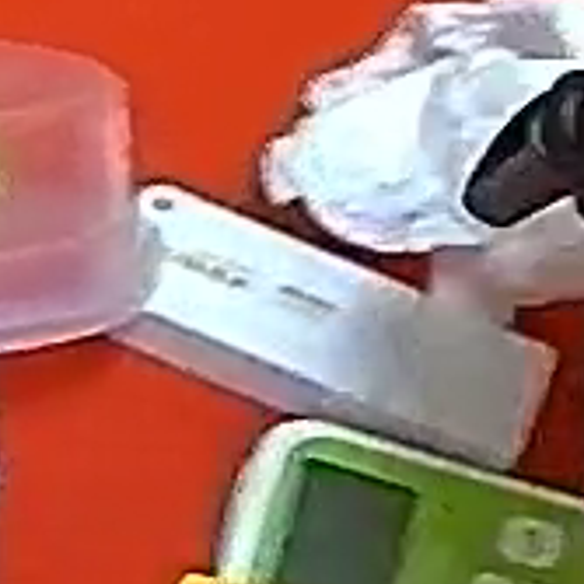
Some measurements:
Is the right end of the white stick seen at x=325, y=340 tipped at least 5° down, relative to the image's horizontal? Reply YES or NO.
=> YES
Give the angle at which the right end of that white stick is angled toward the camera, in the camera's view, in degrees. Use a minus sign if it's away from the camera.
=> 2
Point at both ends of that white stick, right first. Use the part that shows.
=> x=536, y=419 and x=114, y=260
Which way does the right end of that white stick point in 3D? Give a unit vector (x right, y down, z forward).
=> [0.93, 0.35, -0.06]
